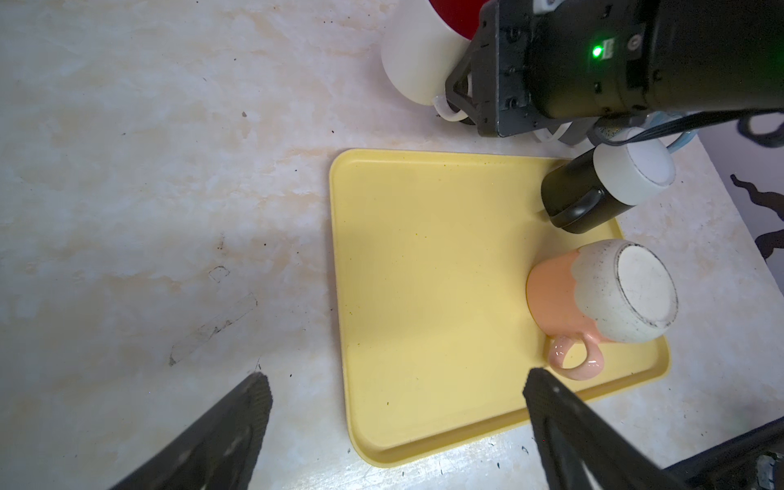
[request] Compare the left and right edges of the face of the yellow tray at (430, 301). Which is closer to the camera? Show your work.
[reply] Normal (right, down, forward): x=0.27, y=-0.30, z=-0.92
Result: The left edge
